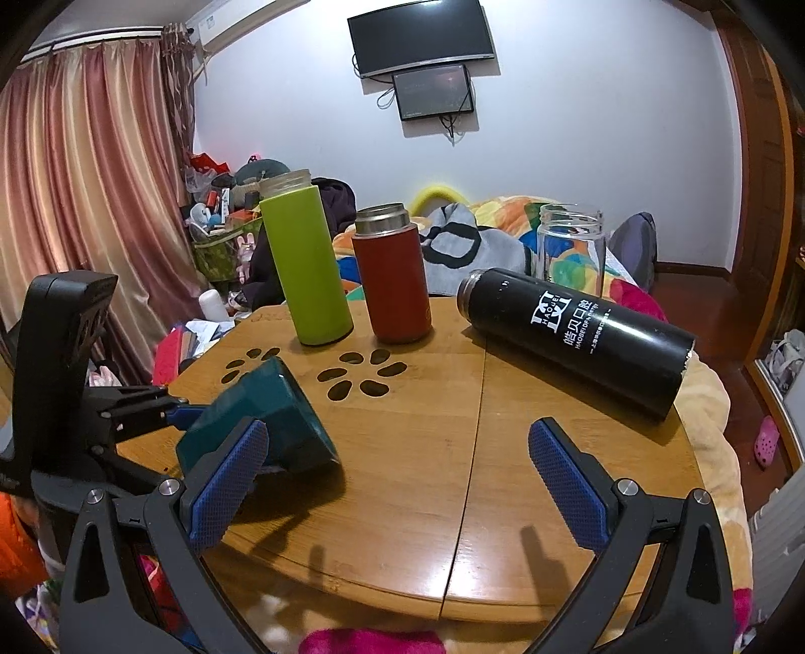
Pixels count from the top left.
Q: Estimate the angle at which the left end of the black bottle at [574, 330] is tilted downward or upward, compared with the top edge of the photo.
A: 22 degrees upward
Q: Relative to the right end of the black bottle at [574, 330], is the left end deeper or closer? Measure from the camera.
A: Deeper
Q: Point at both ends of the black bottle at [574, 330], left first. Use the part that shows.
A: [459, 287] and [683, 379]
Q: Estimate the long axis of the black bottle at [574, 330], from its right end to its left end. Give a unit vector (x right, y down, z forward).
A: (-0.57, -0.32, 0.75)
